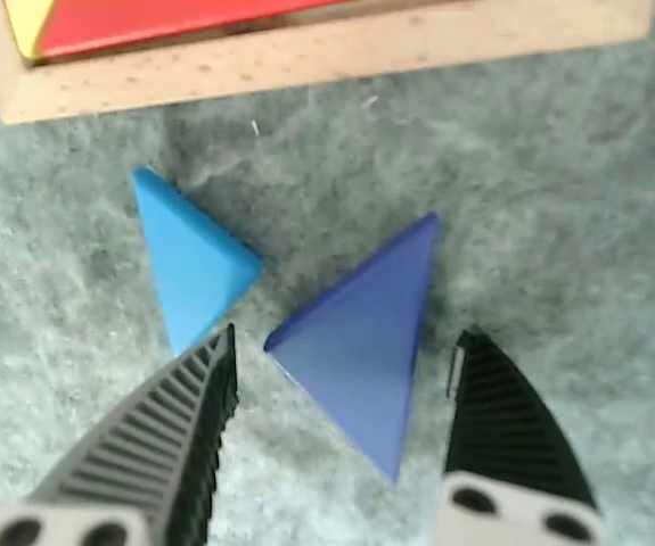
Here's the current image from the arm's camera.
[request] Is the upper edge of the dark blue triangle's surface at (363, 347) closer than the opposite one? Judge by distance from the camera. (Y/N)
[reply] Y
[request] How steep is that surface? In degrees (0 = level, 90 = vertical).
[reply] 1 deg
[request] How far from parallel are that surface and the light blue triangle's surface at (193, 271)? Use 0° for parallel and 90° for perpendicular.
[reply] 2 deg
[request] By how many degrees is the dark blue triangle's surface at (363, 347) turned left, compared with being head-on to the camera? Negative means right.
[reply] 2
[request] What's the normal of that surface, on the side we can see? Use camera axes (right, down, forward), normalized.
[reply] [-0.09, 0.35, -0.93]
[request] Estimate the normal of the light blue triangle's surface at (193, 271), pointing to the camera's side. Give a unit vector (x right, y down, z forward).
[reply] [-0.13, 0.34, -0.93]
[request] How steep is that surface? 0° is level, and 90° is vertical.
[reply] 1 deg
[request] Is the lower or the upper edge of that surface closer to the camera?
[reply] the upper edge
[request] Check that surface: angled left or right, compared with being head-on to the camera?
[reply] left
